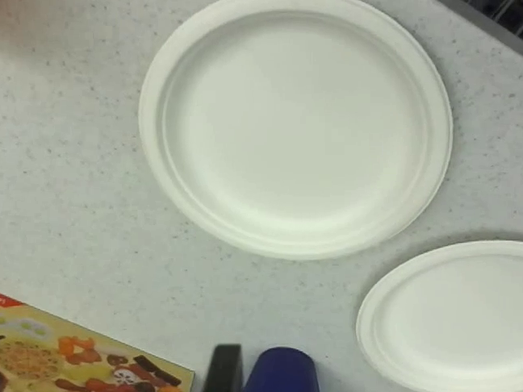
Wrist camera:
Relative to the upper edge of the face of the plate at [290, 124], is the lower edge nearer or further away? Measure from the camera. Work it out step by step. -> Normal (right, down, forward): x=-0.14, y=0.60, z=-0.79
Result: Further away
